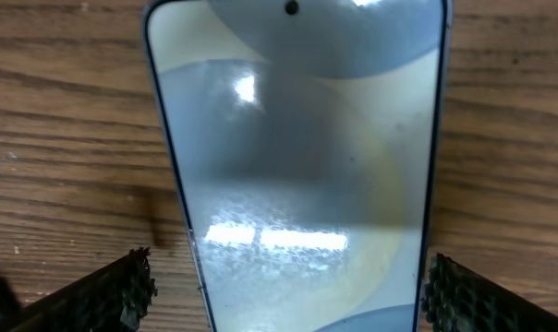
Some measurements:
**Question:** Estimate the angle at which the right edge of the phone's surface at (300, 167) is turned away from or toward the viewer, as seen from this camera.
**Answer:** 0 degrees

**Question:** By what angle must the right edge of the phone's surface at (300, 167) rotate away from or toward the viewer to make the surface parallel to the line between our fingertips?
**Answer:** turn it away from the viewer by 1 degree

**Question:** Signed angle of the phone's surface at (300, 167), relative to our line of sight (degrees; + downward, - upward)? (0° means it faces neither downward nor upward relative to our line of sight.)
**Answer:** 21

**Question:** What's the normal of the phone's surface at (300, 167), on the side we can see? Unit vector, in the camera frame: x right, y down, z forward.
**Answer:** x=-0.06, y=0.35, z=-0.93

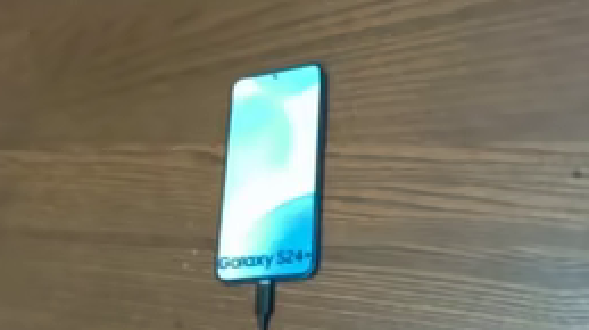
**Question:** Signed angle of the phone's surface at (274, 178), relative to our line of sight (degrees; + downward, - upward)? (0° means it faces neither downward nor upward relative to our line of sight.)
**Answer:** -25

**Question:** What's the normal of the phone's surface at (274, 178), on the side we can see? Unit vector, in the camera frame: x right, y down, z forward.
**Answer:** x=-0.43, y=-0.39, z=-0.81

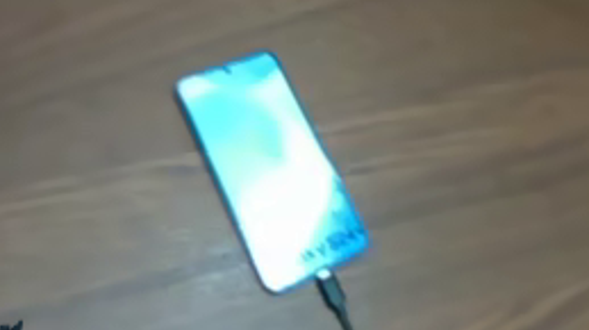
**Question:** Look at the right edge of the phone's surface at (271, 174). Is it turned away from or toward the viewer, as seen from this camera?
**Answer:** away

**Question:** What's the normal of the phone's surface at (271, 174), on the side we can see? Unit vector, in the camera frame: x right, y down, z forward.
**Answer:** x=0.17, y=-0.35, z=-0.92

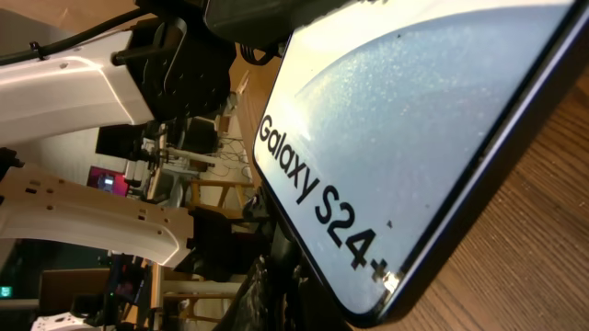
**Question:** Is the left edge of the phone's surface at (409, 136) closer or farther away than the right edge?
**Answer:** farther away

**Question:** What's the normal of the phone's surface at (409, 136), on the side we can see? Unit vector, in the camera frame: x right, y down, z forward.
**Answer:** x=-0.83, y=-0.16, z=-0.53

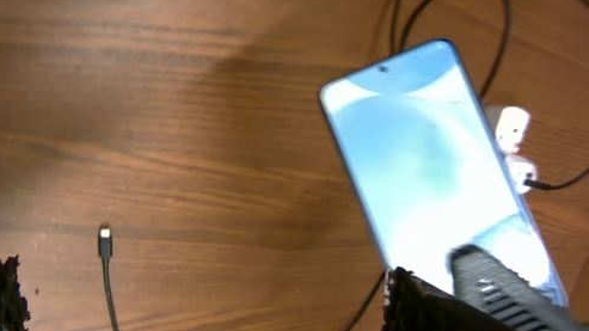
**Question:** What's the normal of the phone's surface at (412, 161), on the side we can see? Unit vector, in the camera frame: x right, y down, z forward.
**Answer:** x=-0.08, y=0.09, z=-0.99

